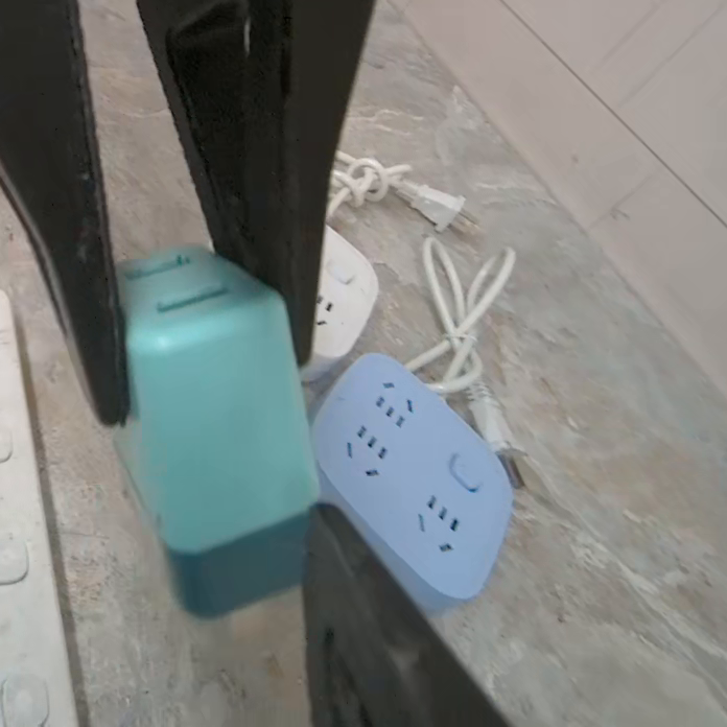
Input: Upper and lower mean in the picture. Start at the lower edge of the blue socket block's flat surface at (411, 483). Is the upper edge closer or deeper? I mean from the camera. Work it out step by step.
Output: Normal (right, down, forward): [0.55, -0.51, -0.66]
Result: deeper
